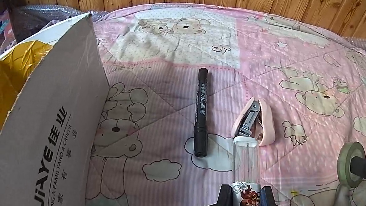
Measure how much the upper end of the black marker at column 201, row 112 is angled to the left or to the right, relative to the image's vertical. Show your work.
Ends: upper column 203, row 68; lower column 200, row 157
Result: Right by 2 deg
